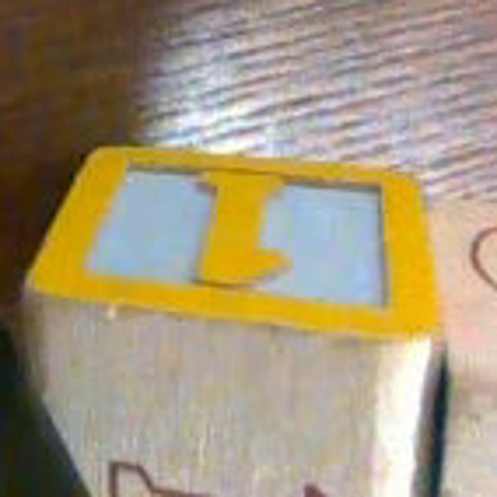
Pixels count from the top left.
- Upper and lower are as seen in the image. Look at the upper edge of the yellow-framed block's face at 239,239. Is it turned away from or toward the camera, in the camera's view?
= Away
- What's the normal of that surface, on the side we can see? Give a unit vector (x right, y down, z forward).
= [0.06, -0.88, -0.48]
